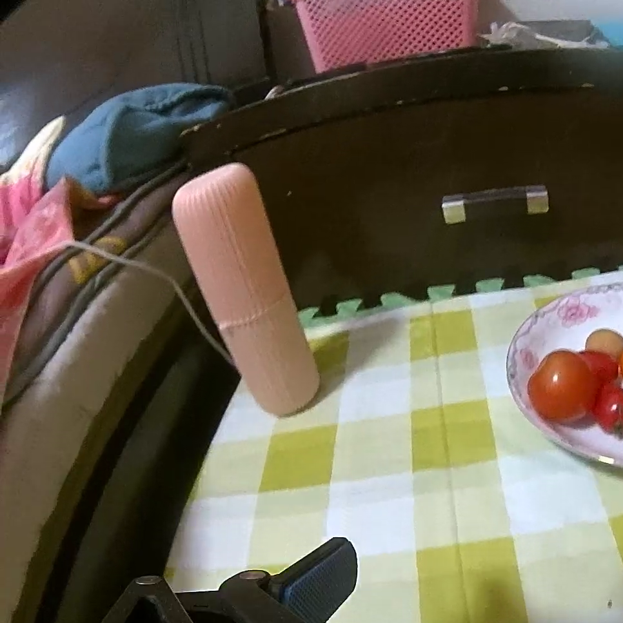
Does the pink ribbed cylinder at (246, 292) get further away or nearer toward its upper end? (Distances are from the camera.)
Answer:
nearer
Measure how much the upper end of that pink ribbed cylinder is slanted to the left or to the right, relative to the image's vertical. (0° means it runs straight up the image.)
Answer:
to the left by 20 degrees
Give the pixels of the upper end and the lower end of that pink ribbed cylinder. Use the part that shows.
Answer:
(207, 172) and (295, 411)
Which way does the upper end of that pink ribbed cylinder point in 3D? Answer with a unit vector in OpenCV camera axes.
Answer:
x=-0.29, y=-0.83, z=-0.47
